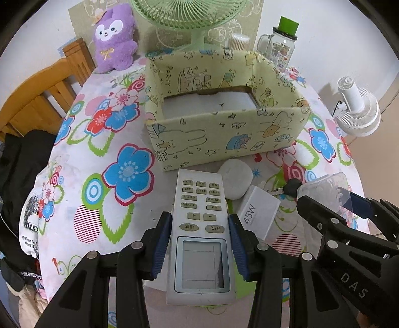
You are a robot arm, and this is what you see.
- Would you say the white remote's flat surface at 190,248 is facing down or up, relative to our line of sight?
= up
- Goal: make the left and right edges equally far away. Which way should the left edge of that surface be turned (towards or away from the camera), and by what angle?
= turn it 8° away from the camera
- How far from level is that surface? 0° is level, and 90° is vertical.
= 23°
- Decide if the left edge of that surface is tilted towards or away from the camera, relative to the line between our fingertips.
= towards the camera
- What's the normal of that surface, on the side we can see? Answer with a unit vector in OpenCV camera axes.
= (0.18, -0.72, -0.67)
